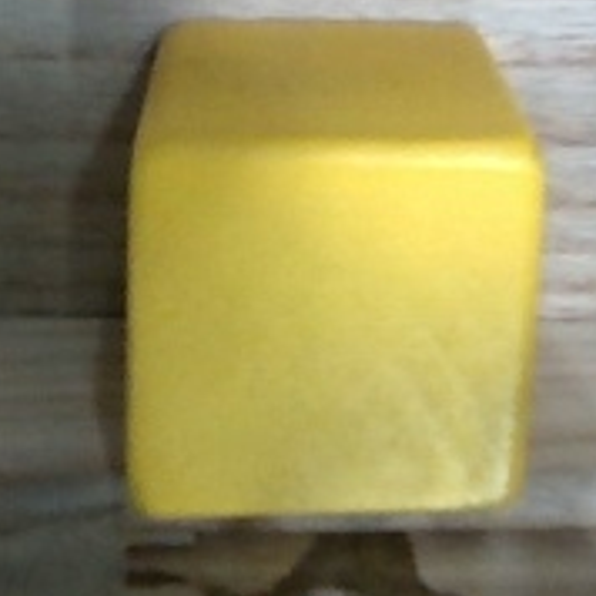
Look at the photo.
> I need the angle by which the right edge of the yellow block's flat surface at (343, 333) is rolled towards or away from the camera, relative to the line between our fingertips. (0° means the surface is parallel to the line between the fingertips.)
Away by 5°.
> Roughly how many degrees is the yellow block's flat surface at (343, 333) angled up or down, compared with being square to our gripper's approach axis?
Down by 1°.
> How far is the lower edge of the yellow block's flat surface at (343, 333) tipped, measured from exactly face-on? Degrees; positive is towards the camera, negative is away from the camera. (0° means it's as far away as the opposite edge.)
-28
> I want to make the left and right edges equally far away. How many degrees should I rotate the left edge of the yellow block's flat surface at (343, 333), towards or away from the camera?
Turn it away from the camera by 4°.
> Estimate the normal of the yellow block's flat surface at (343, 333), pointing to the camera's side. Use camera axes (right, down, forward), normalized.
(0.03, 0.45, -0.89)
